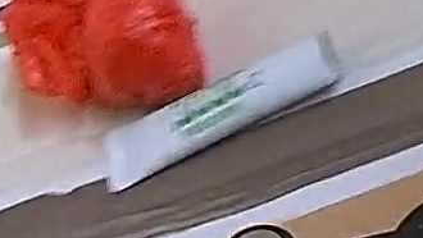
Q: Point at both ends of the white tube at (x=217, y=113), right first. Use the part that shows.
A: (x=336, y=50) and (x=102, y=176)
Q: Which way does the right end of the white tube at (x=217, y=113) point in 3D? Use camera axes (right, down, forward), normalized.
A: [0.78, -0.41, -0.47]
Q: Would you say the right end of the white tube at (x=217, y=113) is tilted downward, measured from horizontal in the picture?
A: No
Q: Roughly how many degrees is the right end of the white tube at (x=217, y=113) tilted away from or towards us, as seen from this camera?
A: 29 deg towards
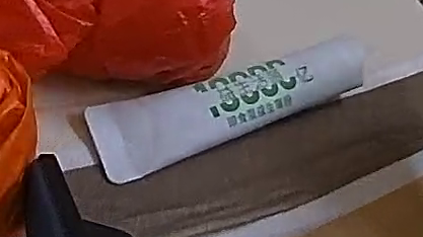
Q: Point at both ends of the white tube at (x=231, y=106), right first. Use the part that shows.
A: (x=365, y=52) and (x=94, y=154)
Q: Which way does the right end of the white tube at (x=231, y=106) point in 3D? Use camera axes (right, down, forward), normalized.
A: [0.85, -0.29, 0.43]
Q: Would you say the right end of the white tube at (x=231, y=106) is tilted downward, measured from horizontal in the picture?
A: No
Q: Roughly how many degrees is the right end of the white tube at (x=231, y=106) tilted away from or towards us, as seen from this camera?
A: 29 deg away
